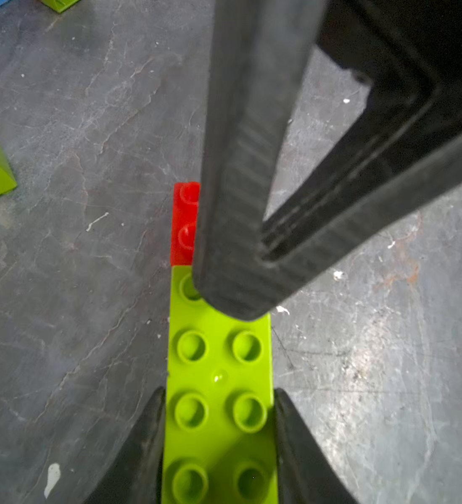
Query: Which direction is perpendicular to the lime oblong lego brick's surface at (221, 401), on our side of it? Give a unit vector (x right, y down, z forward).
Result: x=0.08, y=-0.32, z=-0.95
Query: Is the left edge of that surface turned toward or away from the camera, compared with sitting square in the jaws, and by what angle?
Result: 3° toward
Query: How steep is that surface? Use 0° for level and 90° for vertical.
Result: 3°
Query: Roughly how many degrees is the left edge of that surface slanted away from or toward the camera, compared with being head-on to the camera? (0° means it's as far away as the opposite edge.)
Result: 3° toward
